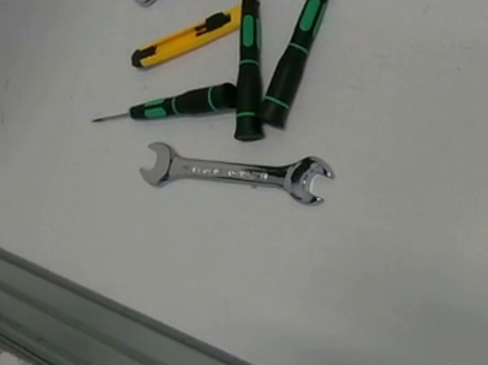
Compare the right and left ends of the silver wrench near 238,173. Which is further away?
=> the left end
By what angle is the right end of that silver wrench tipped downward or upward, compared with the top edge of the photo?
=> 6 degrees downward
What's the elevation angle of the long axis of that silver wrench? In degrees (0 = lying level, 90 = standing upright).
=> 1 degree
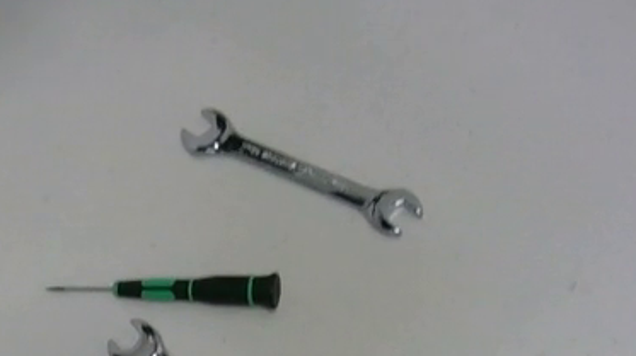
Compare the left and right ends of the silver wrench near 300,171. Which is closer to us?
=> the right end
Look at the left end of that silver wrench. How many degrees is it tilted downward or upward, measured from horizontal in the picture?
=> 24 degrees upward
